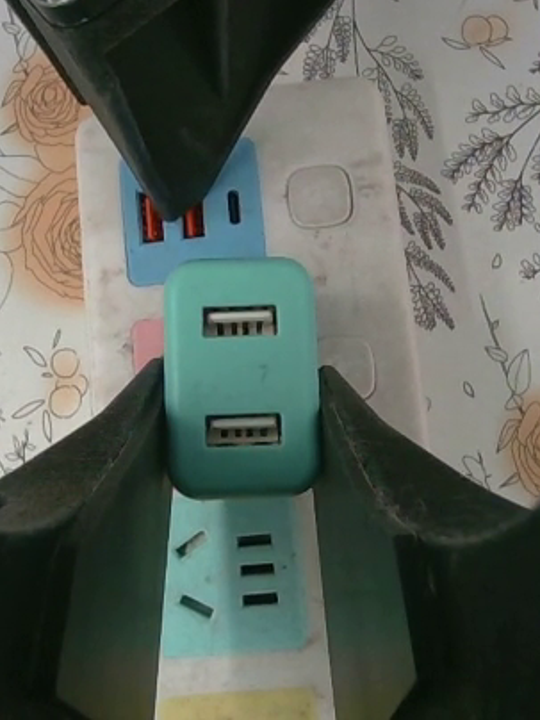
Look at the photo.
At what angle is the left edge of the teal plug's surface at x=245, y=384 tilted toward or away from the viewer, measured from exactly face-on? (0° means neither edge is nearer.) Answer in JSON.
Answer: {"direction": "away", "degrees": 3}
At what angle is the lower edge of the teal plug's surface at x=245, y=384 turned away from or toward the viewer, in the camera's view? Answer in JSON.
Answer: {"direction": "toward", "degrees": 1}
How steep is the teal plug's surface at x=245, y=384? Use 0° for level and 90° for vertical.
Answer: 2 deg
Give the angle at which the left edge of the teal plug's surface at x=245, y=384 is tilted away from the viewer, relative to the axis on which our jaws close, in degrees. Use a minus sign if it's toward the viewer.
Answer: 3
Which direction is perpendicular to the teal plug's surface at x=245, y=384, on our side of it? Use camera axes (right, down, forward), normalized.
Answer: (-0.02, -0.05, -1.00)
